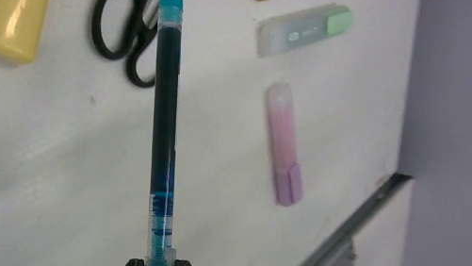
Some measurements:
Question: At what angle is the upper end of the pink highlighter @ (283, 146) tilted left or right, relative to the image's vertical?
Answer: Left by 7°.

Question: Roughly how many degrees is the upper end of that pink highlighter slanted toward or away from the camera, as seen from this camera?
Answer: Toward by 25°.

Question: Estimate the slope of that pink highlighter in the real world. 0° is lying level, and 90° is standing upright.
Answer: 3°.

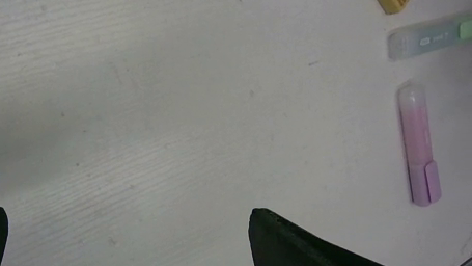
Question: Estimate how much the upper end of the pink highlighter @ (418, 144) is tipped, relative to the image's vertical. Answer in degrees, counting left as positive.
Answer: 8

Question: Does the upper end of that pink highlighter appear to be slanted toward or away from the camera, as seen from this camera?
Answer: Toward.

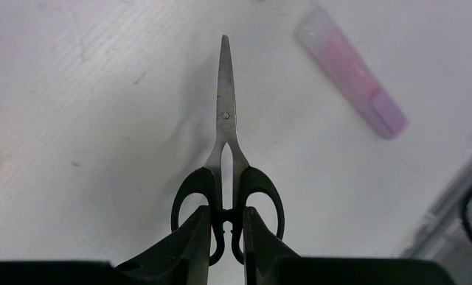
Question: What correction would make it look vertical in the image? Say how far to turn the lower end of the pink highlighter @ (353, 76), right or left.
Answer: Turn it left by 37°.

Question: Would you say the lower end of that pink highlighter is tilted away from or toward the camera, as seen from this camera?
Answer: Away.

